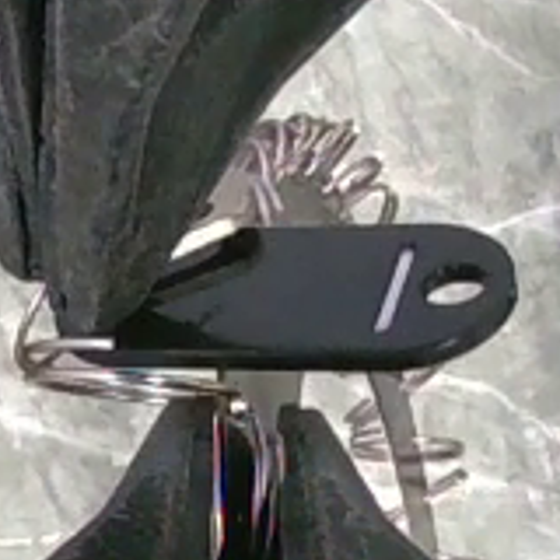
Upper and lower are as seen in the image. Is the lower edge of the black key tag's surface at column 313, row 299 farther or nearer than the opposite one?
Nearer.
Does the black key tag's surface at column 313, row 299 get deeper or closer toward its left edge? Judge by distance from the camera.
Deeper.
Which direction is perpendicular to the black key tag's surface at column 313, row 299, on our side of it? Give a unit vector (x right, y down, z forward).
x=-0.24, y=-0.59, z=-0.77
